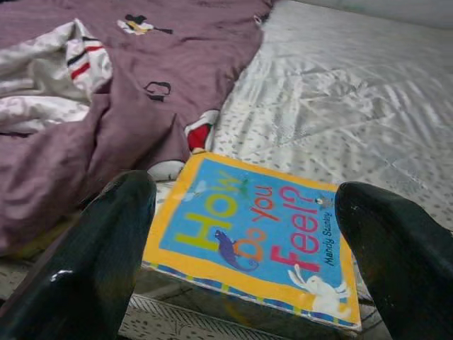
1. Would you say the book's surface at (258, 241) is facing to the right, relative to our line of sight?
Yes.
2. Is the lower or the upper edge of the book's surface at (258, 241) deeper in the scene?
The upper edge.
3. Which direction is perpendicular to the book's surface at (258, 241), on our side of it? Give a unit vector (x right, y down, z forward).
[0.14, -0.77, -0.63]
